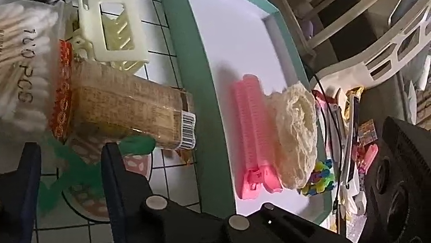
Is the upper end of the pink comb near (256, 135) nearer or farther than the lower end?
Farther.
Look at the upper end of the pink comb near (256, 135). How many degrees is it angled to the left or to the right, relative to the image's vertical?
7 deg to the left.
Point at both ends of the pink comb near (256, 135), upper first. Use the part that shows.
(245, 74) and (261, 197)
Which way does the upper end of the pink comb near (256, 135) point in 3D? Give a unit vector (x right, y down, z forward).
[-0.12, -0.93, 0.36]
